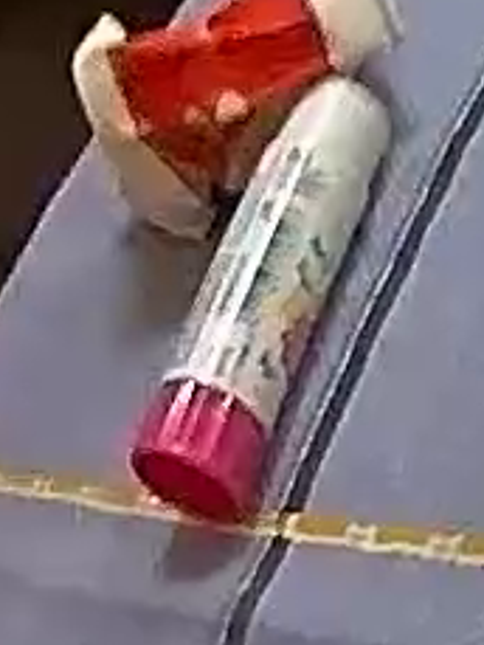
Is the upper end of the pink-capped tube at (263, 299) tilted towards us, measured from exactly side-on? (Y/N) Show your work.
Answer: Ends: upper (359, 82); lower (179, 519)
Axis, lower to upper (right, down, forward): x=0.37, y=-0.81, z=0.46
Result: N
